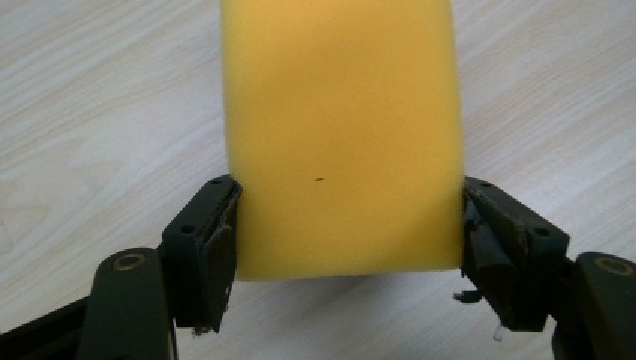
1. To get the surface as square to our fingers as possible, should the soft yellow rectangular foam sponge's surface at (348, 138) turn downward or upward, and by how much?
Turn it down by 19 degrees
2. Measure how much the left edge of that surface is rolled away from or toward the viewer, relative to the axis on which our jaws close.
Away by 2 degrees
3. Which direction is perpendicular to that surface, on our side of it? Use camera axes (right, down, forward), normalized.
[-0.04, -0.02, -1.00]
